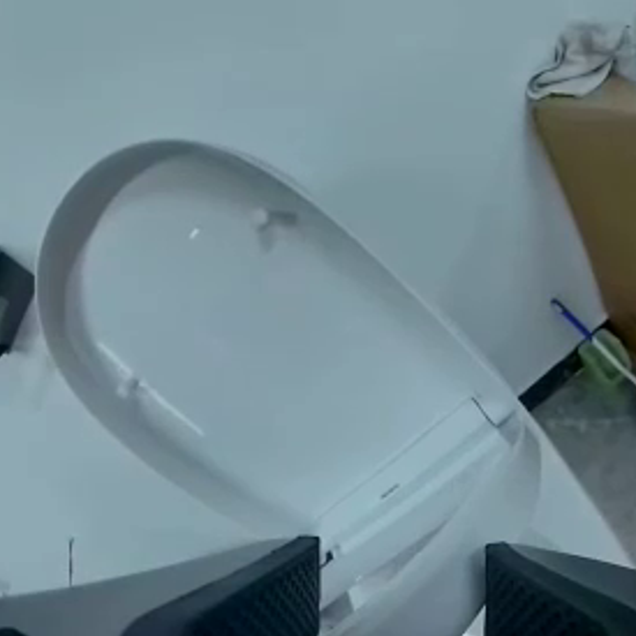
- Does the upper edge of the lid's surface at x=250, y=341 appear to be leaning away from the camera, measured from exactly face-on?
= No.
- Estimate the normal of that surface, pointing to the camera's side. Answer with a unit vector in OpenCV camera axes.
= x=-0.03, y=0.33, z=-0.94
